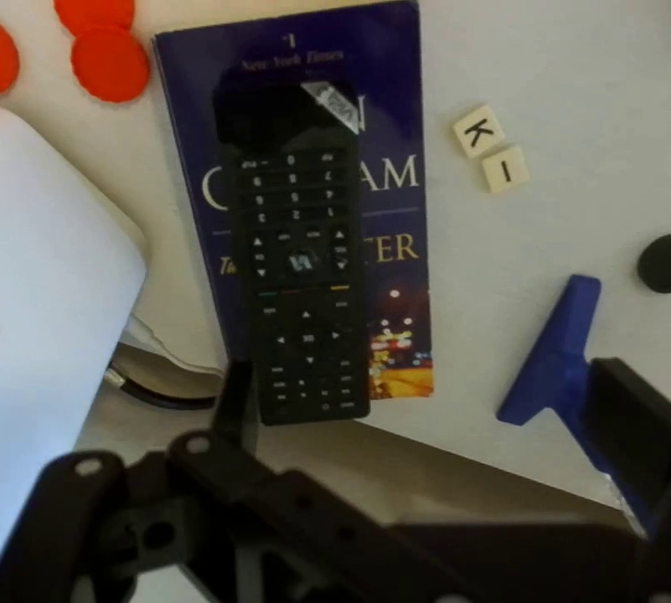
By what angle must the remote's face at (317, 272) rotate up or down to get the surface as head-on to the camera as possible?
turn it up by 26 degrees

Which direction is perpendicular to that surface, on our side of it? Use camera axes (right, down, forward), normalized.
x=0.08, y=0.48, z=-0.87

